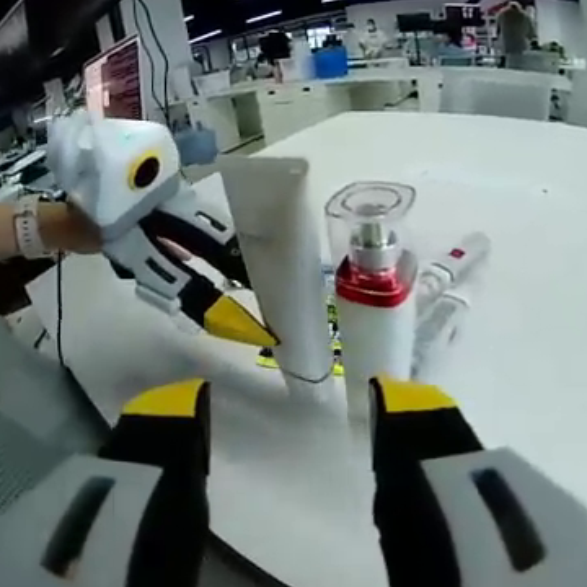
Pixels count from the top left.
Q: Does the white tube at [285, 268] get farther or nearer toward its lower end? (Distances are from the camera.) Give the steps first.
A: Ends: lower [317, 389]; upper [255, 147]
Axis, upper to lower (right, down, forward): (0.21, 0.81, 0.55)
Result: farther
